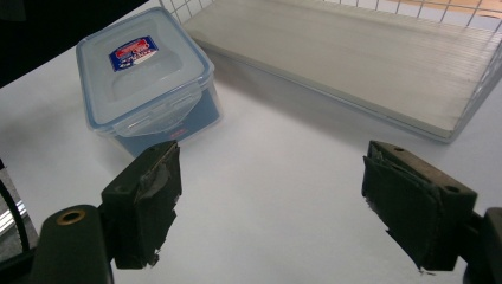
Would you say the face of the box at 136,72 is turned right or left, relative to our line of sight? left
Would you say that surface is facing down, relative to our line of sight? no
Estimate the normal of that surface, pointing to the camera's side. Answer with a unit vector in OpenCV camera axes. x=-0.19, y=-0.57, z=-0.80
